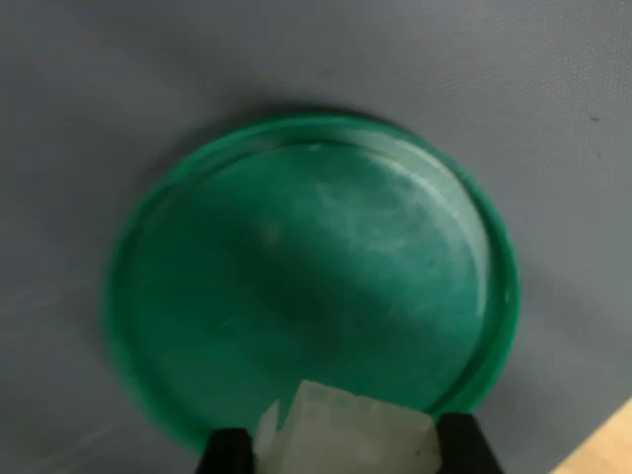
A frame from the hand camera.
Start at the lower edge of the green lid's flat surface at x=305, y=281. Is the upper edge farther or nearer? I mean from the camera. nearer
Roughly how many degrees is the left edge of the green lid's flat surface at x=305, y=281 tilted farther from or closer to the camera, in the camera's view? 0°
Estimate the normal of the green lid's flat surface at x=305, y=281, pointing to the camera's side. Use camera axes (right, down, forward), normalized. [0.02, 0.37, -0.93]
